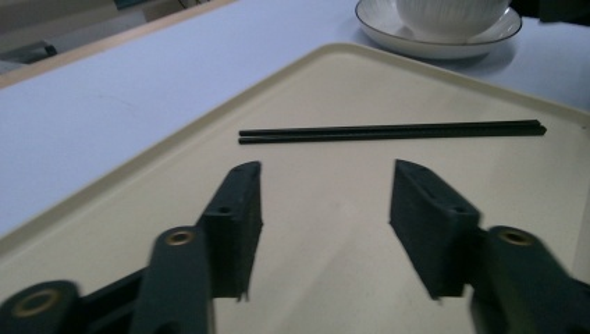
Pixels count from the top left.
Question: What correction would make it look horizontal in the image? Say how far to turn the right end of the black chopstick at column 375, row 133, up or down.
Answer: turn it down by 2 deg

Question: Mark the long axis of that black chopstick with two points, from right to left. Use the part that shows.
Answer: column 546, row 127 and column 239, row 137

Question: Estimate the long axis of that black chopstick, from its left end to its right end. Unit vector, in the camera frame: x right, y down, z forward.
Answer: [1.00, -0.03, -0.03]

